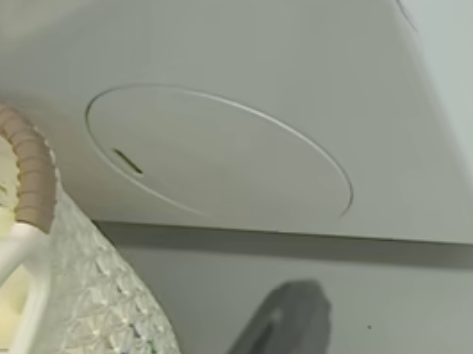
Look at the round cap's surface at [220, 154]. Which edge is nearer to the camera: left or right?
The right edge
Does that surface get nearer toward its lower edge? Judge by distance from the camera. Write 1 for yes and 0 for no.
0
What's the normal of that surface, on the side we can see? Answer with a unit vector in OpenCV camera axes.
(-0.32, 0.85, -0.43)
